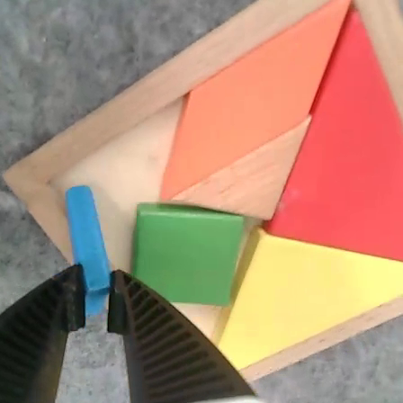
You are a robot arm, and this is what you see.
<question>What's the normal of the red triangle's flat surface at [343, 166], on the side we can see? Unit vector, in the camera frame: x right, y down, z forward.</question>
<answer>(0.20, 0.34, -0.92)</answer>
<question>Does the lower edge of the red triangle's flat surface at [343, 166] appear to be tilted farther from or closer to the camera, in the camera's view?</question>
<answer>Farther</answer>
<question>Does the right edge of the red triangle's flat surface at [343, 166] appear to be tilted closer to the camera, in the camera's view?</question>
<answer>No</answer>
